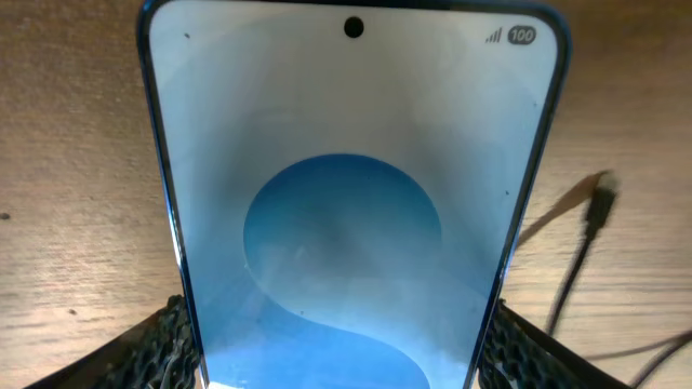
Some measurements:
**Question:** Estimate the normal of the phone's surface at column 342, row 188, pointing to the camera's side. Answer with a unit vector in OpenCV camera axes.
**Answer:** x=-0.02, y=0.39, z=-0.92

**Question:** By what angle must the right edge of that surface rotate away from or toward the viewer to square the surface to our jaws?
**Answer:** Turn it away from the viewer by 1°.

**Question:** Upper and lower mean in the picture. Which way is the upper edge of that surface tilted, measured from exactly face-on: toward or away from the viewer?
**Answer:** Toward.

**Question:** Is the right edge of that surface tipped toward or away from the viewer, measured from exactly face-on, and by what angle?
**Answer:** Toward by 2°.

